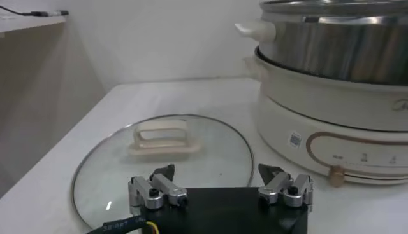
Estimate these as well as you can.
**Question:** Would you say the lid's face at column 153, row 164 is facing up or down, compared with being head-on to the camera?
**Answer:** up

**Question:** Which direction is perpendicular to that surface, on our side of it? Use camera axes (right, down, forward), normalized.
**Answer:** (-0.06, -0.85, -0.52)

